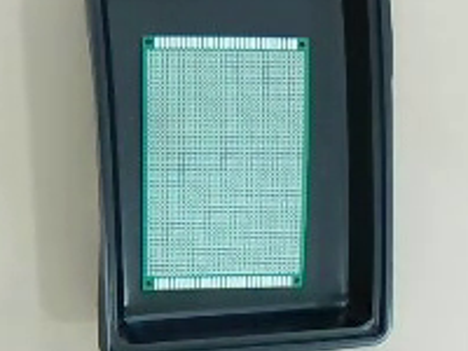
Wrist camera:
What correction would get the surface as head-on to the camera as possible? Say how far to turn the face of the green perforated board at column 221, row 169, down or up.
turn it up by 6 degrees

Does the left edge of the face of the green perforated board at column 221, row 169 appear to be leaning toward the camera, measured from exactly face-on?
yes

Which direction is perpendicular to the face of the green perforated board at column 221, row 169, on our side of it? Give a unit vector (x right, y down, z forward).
[0.22, 0.12, -0.97]

